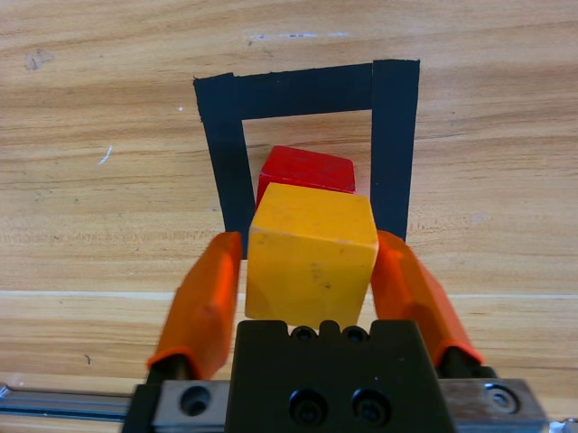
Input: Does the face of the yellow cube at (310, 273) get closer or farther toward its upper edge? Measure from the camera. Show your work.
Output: Normal (right, down, forward): (-0.07, 0.44, -0.90)
Result: Closer
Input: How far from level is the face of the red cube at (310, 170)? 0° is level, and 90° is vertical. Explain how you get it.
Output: Normal (right, down, forward): (0.15, -0.87, -0.46)
Up: (-0.12, 0.47, -0.87)
Result: 88 degrees
